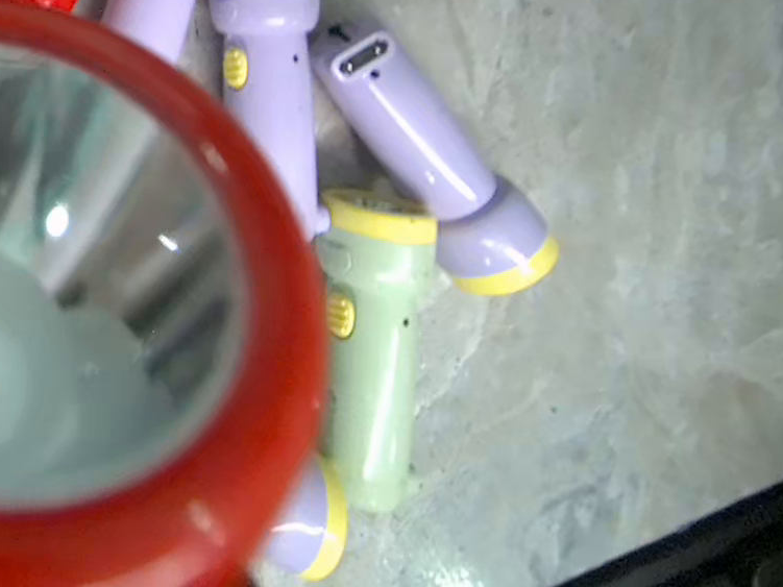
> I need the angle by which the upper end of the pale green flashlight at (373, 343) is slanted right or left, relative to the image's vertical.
3° right.
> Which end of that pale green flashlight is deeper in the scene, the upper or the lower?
Lower.
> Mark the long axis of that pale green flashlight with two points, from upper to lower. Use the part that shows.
(379, 195) and (365, 511)
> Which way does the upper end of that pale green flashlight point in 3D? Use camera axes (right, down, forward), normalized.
x=0.13, y=-0.93, z=-0.35
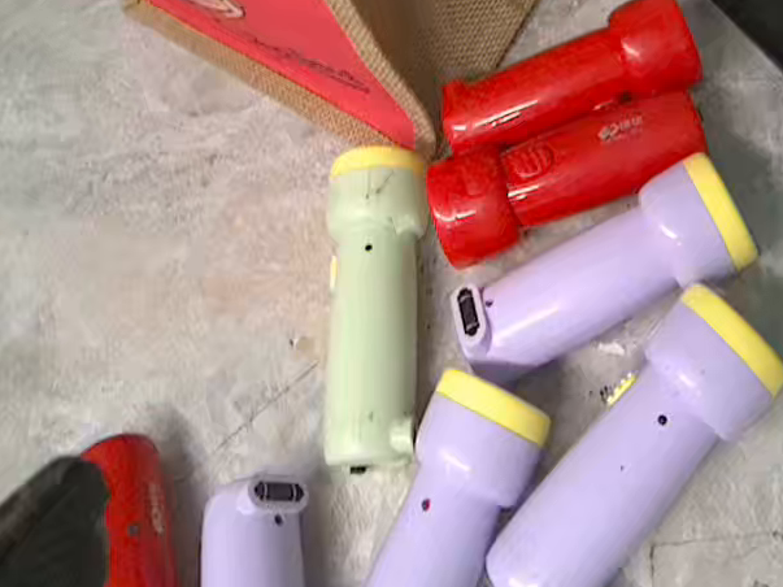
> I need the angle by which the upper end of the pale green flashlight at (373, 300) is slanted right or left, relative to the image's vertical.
2° right.
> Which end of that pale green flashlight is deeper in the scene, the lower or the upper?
Upper.
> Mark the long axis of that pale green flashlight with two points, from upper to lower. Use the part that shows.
(378, 147) and (368, 469)
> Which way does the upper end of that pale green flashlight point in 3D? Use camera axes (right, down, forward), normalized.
x=0.00, y=-0.97, z=0.24
